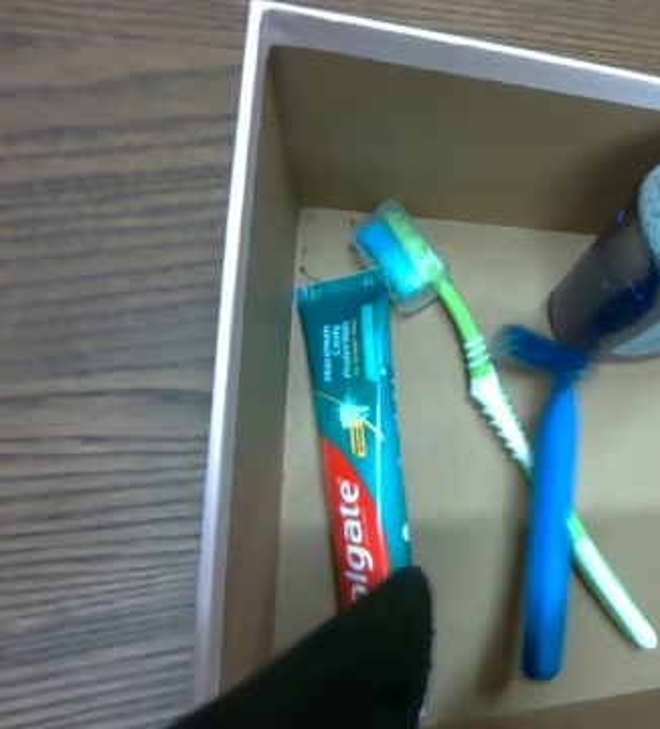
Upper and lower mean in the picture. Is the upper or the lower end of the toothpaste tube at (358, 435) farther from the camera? The upper end.
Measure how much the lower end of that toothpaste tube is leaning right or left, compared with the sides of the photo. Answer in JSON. {"direction": "right", "degrees": 6}
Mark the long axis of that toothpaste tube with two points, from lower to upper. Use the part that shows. (376, 601) and (341, 272)
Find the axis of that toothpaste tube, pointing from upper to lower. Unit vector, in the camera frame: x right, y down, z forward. (0.09, 0.97, -0.23)
